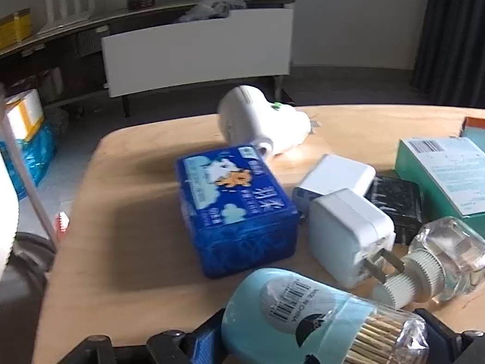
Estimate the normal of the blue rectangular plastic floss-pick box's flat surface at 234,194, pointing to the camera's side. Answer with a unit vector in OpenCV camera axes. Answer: x=-0.10, y=-0.83, z=-0.55
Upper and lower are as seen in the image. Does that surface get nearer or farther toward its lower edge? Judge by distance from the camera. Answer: nearer
